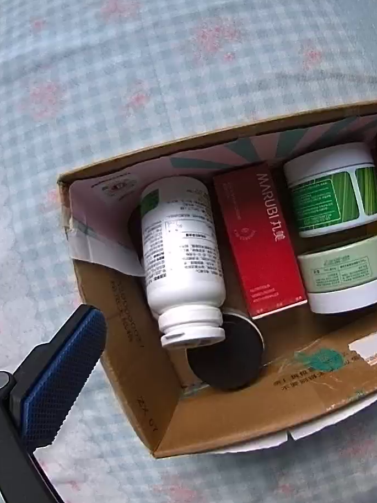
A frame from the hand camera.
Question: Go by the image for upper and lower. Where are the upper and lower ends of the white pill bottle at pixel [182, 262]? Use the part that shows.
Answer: [175, 176] and [193, 348]

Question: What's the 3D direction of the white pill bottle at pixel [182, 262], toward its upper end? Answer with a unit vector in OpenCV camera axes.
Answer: x=-0.10, y=-0.94, z=0.34

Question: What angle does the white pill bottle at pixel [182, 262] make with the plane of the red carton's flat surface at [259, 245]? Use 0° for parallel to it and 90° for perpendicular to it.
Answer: 20°

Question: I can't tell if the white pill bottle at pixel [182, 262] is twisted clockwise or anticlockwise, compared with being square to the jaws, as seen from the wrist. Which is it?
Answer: anticlockwise

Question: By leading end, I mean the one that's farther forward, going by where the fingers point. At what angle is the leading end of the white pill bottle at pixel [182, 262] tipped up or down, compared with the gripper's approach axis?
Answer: 50° up

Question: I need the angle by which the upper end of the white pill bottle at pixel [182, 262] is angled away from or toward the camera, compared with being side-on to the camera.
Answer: 19° away from the camera

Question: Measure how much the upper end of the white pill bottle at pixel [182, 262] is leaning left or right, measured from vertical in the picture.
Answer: 6° left

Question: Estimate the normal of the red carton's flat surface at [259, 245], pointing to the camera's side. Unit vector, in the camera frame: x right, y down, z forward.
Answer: x=-0.08, y=0.01, z=-1.00

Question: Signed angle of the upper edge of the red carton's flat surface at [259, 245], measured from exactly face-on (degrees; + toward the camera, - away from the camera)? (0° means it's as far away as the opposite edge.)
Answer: 0

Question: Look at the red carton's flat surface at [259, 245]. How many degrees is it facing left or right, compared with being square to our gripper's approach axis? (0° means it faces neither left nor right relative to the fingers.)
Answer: 6° right

